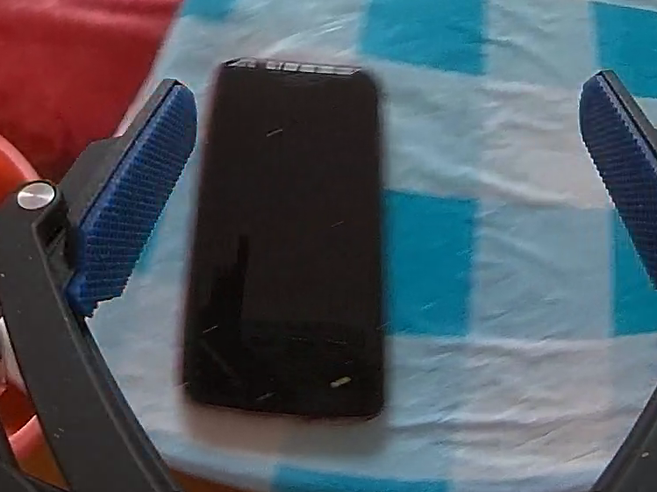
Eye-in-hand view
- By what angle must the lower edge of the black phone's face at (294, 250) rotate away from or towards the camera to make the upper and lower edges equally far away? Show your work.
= Normal (right, down, forward): x=0.05, y=-0.20, z=-0.98
Result: Turn it 11 deg away from the camera
